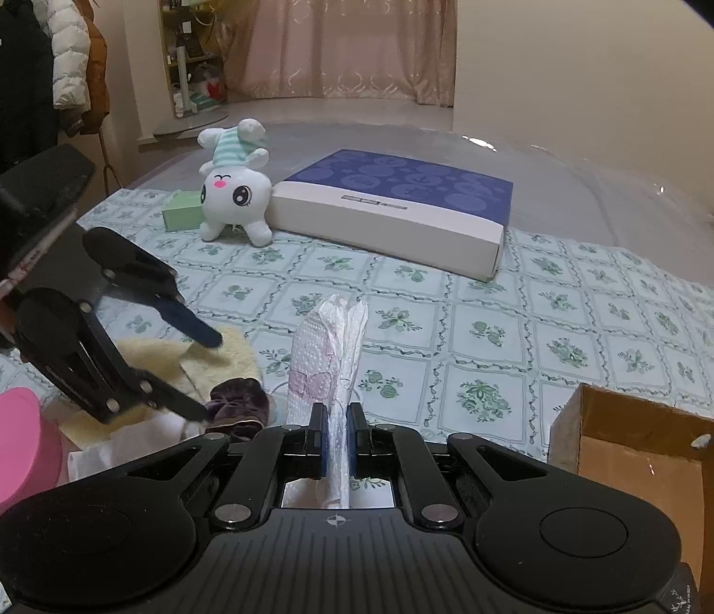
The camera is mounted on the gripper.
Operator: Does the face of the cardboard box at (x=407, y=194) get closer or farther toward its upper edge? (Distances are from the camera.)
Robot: farther
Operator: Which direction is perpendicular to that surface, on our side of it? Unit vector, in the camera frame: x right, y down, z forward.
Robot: x=0.00, y=-0.75, z=-0.66
